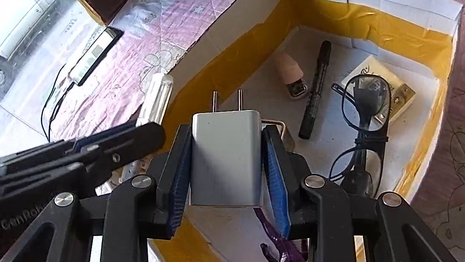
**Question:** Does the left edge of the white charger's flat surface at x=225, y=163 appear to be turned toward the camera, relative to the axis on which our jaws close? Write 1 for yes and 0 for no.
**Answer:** 0

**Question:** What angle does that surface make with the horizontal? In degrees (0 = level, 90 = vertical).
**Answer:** 18°

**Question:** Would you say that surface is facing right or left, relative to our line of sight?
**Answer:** Left

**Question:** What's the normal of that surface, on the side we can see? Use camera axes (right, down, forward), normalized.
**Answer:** [-0.19, -0.19, -0.96]

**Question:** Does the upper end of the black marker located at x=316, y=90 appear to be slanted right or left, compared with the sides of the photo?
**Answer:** Right

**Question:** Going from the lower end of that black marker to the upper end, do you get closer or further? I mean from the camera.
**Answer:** Further

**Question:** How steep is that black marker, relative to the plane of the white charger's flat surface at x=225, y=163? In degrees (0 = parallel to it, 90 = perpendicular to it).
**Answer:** 9°

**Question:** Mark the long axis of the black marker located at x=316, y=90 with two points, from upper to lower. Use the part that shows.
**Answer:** x=327, y=40 and x=303, y=138

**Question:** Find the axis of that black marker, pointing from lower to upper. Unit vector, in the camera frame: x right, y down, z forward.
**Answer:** [0.36, -0.90, 0.26]

